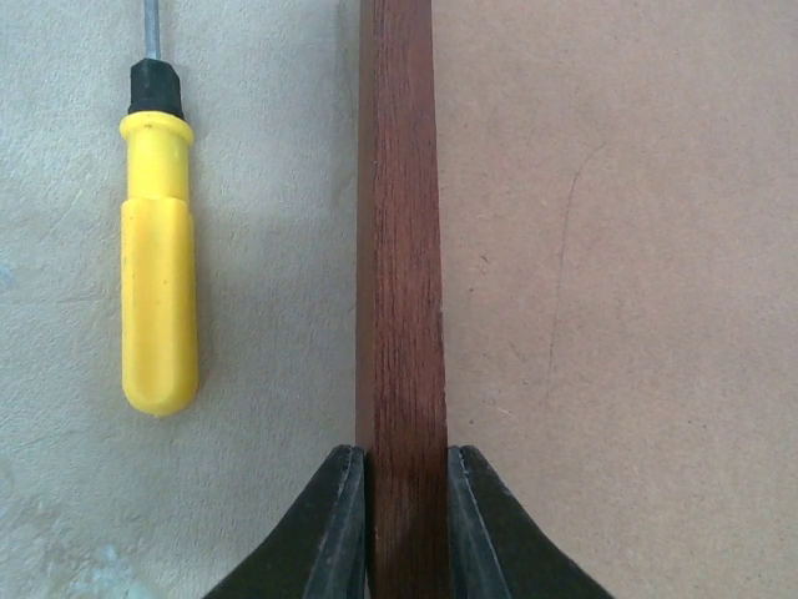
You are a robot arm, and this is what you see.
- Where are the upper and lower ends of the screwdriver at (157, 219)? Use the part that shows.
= (155, 0) and (160, 415)
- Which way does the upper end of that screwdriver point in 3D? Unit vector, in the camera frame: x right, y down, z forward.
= (-0.13, -0.96, 0.24)
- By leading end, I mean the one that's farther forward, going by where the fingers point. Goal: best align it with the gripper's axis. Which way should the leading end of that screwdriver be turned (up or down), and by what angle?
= turn it 51° down
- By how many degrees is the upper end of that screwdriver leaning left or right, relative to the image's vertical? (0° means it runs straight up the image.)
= 1° left
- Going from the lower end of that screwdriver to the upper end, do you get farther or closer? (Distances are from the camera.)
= farther
